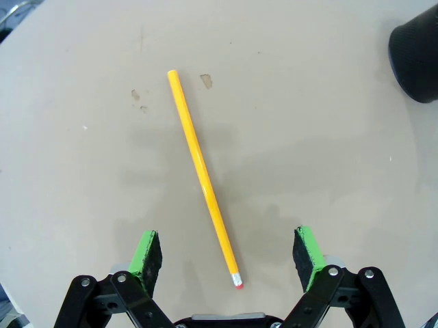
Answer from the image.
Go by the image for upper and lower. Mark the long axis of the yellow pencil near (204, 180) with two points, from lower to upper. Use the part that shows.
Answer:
(240, 288) and (171, 70)
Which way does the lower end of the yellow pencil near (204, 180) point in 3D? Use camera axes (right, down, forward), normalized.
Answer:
x=0.29, y=0.95, z=0.08
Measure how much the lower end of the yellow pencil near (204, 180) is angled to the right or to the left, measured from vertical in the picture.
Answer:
Right by 18 deg.
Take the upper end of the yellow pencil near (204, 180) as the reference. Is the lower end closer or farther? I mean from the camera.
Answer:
Farther.
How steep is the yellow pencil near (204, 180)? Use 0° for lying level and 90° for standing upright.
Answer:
0 deg.
